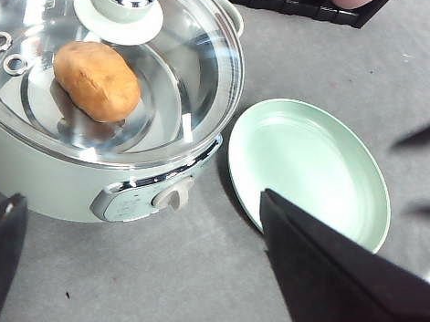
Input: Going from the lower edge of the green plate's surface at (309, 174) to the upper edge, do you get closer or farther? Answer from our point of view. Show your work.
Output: Normal (right, down, forward): [0.40, -0.43, -0.81]
Result: Farther.
